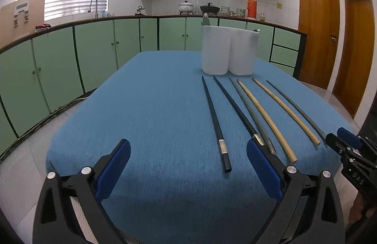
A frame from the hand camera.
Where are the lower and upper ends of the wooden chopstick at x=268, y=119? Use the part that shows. x=295, y=162 and x=237, y=79
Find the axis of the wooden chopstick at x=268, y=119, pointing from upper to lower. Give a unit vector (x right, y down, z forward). x=0.03, y=0.63, z=-0.78
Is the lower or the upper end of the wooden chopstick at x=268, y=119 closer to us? The lower end.
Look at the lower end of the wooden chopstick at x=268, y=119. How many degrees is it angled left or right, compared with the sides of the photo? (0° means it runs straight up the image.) 35° right.
